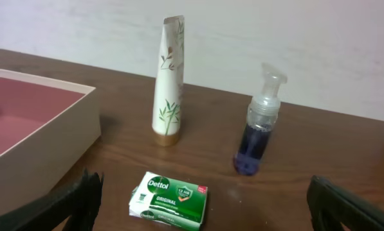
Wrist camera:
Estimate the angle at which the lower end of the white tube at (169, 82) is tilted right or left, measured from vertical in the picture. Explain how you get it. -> Ends: lower (164, 146); upper (175, 14)
Result: 5 deg left.
